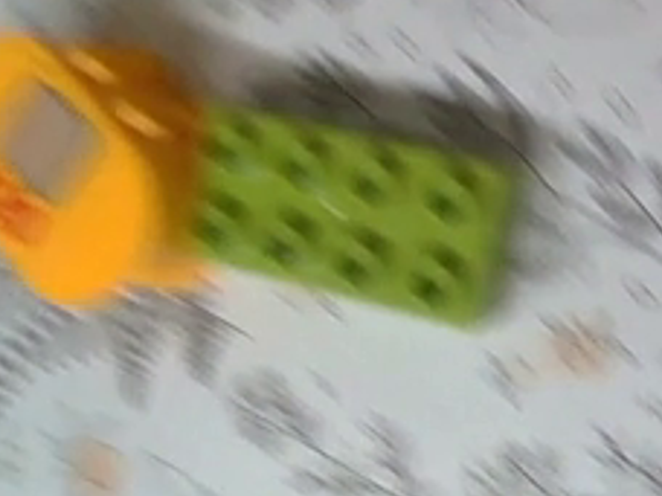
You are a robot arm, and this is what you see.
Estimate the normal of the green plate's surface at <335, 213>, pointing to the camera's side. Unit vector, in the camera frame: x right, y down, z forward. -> [-0.46, 0.06, -0.89]
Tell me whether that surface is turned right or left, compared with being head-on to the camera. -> left
